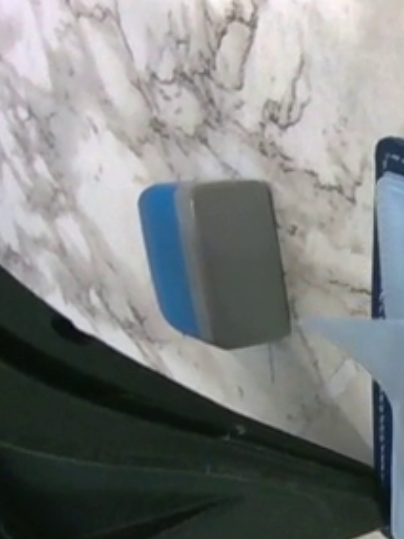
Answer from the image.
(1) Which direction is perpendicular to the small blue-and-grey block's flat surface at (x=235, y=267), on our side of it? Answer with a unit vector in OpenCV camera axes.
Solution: x=0.34, y=0.07, z=-0.94
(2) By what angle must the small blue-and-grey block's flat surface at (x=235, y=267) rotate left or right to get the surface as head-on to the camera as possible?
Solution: turn it 22 degrees left
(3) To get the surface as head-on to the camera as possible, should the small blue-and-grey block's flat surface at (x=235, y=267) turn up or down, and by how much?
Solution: turn it 4 degrees up
